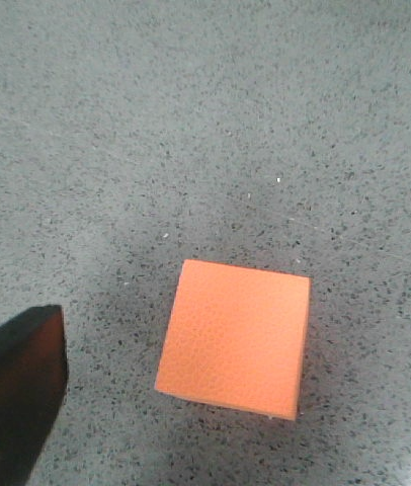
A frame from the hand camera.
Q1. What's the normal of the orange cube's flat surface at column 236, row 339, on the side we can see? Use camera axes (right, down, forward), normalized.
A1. x=-0.20, y=-0.38, z=-0.90

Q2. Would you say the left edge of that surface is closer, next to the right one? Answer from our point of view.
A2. No.

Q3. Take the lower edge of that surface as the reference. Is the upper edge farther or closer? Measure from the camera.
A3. Farther.

